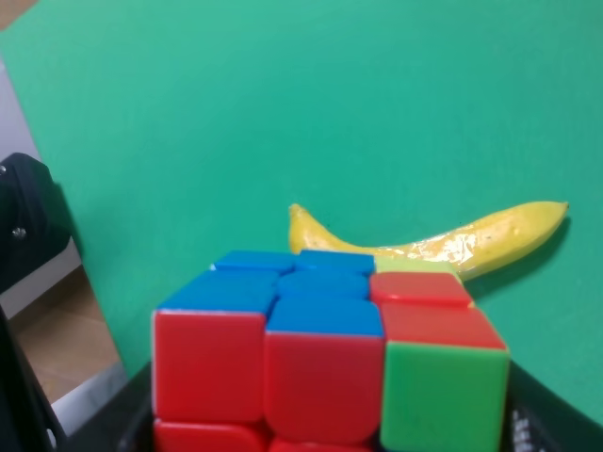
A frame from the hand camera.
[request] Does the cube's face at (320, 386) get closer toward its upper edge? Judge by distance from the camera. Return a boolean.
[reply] True
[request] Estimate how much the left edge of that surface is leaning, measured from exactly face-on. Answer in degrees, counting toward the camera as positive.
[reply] -6
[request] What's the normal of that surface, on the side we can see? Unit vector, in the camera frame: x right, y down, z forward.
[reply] [-0.12, 0.18, -0.98]
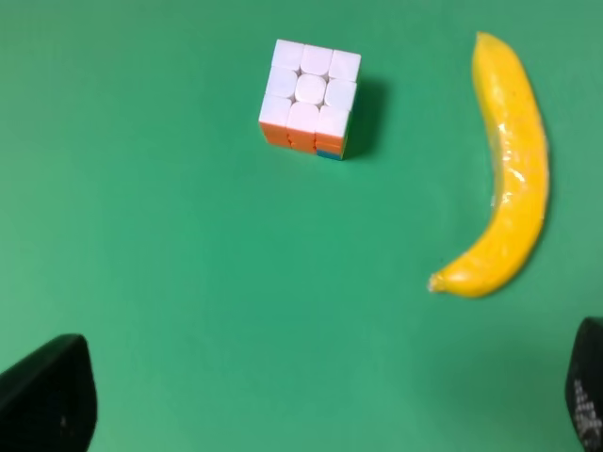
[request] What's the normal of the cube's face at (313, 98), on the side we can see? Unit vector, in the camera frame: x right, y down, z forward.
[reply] [-0.08, -0.11, -0.99]
